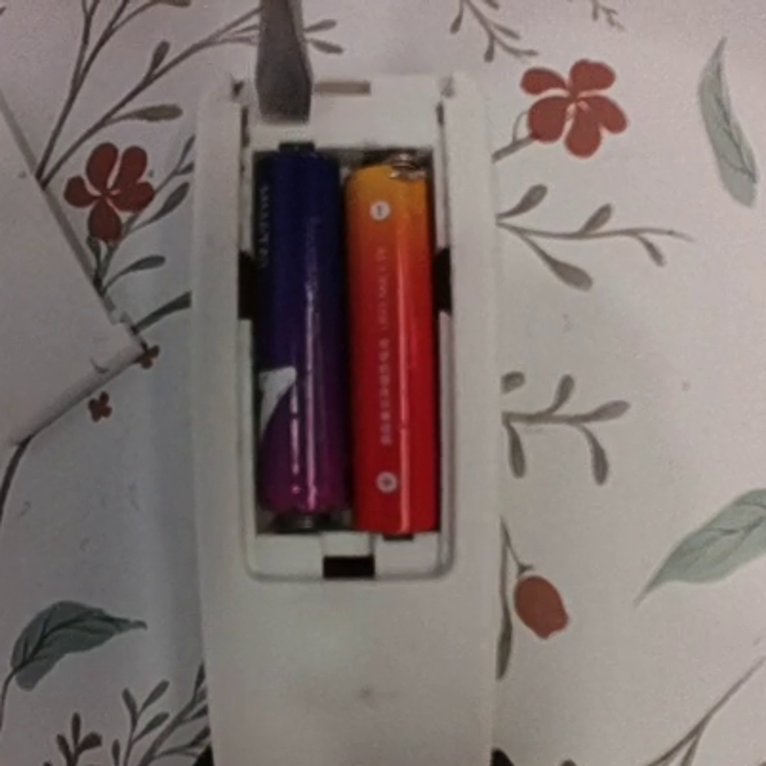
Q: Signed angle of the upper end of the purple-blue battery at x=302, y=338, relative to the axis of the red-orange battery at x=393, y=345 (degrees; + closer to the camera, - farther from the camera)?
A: -1
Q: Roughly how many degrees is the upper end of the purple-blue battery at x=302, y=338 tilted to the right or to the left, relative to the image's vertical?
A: 0 degrees
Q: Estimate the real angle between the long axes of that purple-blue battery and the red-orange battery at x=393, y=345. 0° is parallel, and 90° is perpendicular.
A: 1 degree
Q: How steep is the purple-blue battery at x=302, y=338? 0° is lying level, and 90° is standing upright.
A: 1 degree
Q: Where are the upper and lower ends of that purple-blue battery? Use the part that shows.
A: x=305, y=147 and x=302, y=528
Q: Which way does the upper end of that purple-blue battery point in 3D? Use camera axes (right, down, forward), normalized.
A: x=0.00, y=-1.00, z=0.06
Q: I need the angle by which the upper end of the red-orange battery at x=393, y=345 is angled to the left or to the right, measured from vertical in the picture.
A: 0 degrees
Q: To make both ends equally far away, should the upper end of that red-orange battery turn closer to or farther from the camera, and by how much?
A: Turn it closer to the camera by 6 degrees
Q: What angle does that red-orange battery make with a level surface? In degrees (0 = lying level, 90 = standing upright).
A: 0 degrees
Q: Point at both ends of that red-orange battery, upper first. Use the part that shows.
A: x=390, y=155 and x=393, y=534
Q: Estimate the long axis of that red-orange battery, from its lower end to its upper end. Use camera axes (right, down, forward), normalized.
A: x=0.00, y=-1.00, z=0.04
